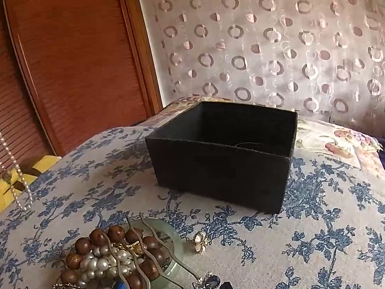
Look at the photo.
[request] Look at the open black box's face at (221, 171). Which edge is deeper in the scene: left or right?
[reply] The left edge
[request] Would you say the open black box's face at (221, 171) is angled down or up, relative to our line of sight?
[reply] Down
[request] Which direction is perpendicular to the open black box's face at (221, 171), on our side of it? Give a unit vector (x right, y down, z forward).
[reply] x=-0.44, y=0.44, z=-0.78
